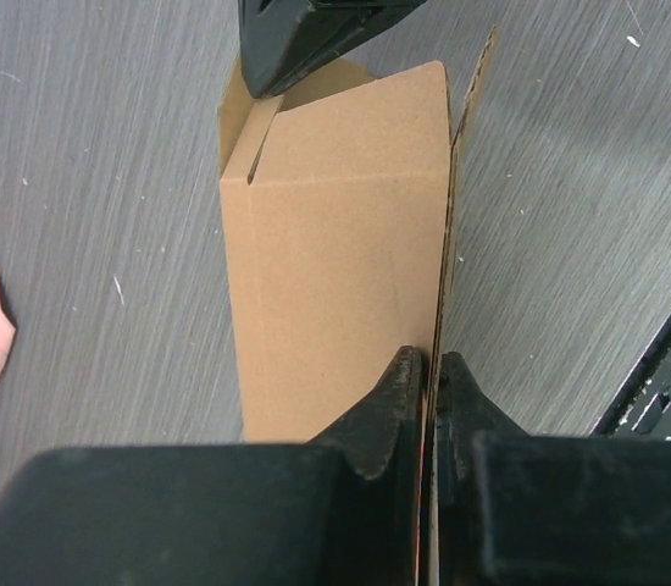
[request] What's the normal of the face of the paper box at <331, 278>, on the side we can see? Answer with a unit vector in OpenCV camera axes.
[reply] [-0.56, 0.14, -0.82]
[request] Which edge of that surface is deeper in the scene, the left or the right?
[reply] the left edge
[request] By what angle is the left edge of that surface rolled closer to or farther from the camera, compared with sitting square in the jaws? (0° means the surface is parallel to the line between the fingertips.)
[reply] farther from the camera by 23°
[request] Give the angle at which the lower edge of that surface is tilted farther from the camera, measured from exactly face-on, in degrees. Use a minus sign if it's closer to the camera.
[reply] 8
